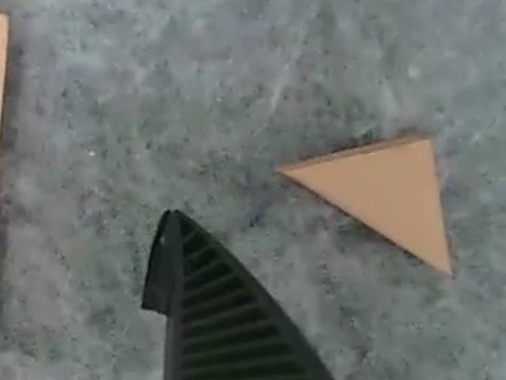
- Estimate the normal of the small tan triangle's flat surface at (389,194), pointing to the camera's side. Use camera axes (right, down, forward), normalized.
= x=0.30, y=0.16, z=-0.94
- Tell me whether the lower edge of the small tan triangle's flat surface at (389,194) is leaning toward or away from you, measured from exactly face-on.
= away
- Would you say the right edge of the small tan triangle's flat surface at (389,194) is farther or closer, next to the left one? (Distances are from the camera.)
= farther
